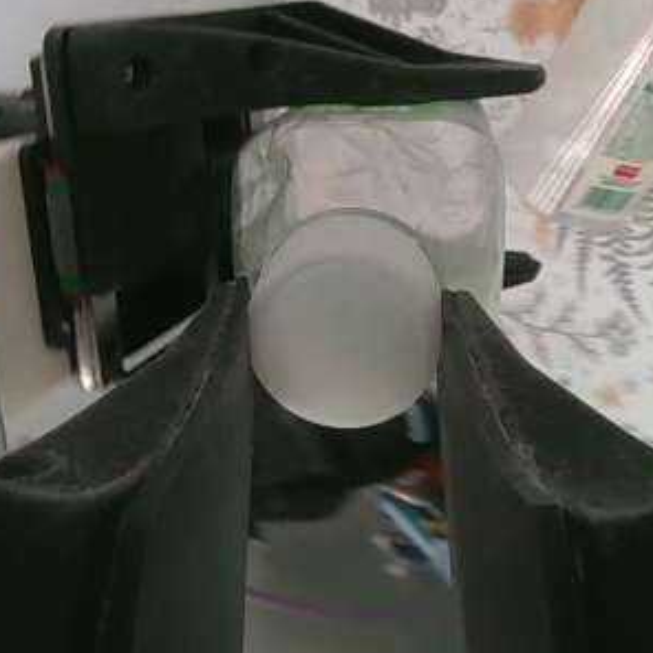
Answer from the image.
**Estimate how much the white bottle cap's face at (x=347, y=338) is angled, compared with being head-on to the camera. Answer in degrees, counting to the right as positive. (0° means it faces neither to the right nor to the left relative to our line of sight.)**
4

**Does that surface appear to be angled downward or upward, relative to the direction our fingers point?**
up

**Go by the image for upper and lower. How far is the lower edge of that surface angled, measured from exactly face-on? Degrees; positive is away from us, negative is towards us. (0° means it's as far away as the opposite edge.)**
27

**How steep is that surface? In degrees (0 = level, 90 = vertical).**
65°

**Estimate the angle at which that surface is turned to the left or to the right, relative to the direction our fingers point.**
6° right

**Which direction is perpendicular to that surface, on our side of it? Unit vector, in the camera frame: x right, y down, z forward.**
(0.04, 0.44, -0.90)

